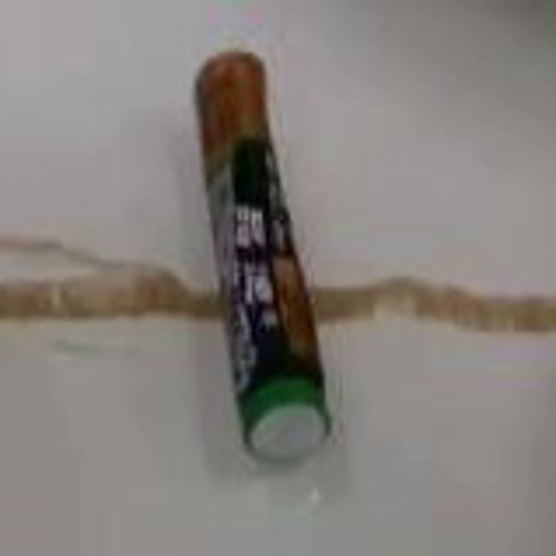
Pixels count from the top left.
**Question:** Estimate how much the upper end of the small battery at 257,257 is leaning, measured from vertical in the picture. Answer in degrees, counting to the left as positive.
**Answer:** 10

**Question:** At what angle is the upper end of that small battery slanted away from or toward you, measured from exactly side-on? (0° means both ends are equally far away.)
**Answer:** Away by 38 degrees.

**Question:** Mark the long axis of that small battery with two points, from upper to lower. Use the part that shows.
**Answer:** 221,55 and 293,462

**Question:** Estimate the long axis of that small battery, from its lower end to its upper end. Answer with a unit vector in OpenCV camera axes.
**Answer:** [-0.19, -0.78, 0.59]

